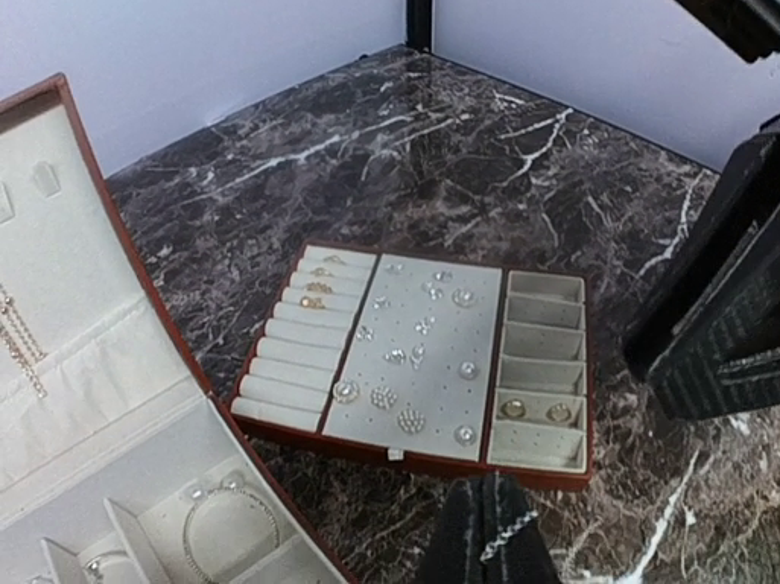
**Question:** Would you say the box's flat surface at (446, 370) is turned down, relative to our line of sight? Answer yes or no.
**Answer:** No.

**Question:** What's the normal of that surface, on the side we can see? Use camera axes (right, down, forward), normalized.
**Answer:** x=-0.06, y=-0.67, z=-0.74

